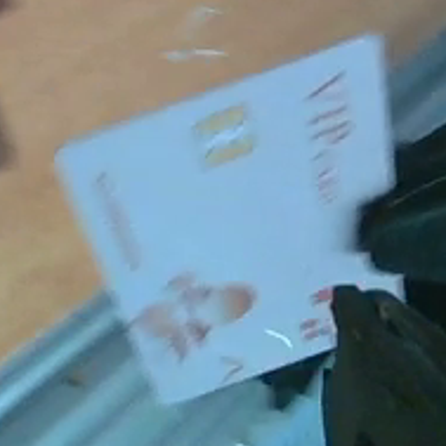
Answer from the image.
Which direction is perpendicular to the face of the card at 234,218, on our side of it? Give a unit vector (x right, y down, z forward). (0.33, 0.71, -0.63)
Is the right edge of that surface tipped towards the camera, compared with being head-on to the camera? no
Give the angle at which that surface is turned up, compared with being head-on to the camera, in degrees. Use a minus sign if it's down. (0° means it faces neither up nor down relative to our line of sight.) -48
